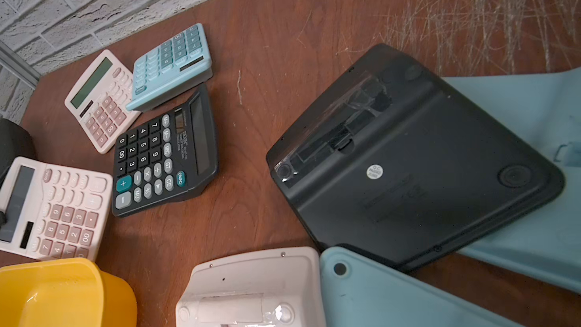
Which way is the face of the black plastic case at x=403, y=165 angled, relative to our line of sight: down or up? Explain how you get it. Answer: Normal (right, down, forward): [-0.35, -0.21, -0.91]
Result: Up.
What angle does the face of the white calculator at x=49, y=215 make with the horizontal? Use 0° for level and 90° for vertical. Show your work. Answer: Normal (right, down, forward): [0.20, -0.34, -0.92]
Up: [-0.22, -0.49, -0.84]
Result: 26 deg.
